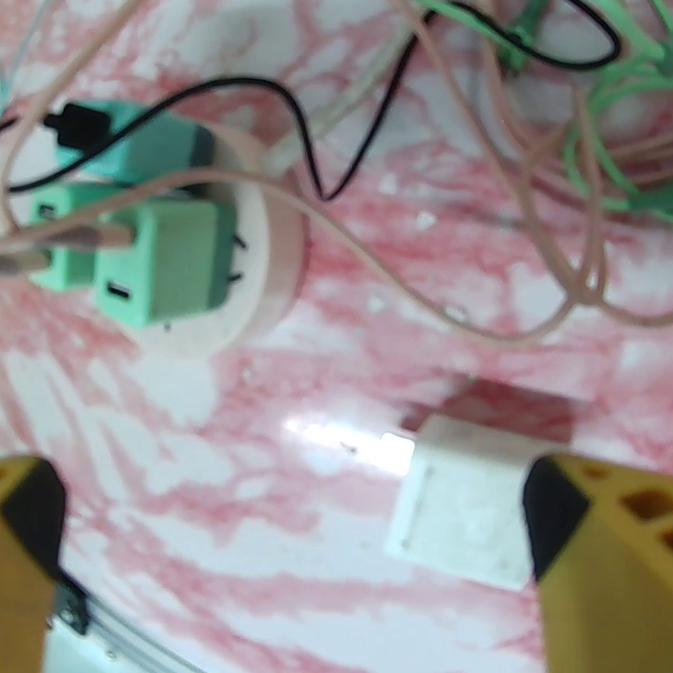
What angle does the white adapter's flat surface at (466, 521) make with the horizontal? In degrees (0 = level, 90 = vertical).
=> 0 degrees.
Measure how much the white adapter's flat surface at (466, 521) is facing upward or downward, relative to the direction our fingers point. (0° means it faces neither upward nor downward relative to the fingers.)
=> Upward by 25 degrees.
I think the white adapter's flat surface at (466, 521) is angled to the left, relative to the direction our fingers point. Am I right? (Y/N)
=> Y
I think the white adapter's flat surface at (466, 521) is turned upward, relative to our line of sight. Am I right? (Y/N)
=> N
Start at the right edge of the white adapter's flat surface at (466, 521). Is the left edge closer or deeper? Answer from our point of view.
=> Deeper.
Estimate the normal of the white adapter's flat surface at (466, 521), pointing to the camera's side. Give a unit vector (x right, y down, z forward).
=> (-0.43, 0.19, -0.88)
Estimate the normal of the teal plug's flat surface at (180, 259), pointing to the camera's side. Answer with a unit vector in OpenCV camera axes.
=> (0.88, 0.28, -0.39)
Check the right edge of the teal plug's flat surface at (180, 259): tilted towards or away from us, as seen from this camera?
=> Away from us.
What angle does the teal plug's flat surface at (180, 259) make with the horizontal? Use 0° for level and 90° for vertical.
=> 89 degrees.
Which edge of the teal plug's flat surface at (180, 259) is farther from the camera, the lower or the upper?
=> The lower edge.
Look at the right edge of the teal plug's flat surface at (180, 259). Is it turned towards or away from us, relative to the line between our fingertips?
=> Away from us.
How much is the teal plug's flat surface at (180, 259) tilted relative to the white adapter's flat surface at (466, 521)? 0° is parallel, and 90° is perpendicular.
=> 88 degrees.
